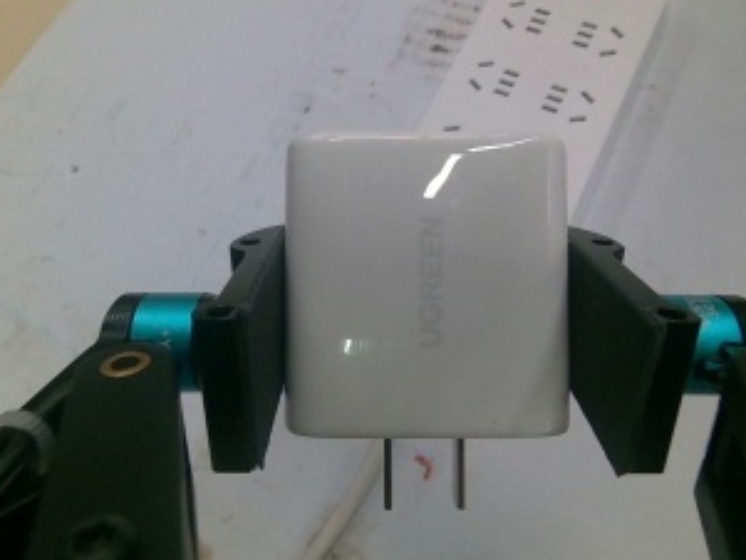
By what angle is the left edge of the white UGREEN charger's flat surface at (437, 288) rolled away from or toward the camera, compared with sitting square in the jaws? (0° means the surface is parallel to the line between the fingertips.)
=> away from the camera by 1°
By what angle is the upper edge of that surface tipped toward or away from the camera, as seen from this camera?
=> away from the camera by 1°
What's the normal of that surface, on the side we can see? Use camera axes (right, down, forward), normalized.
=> [-0.02, -0.04, -1.00]
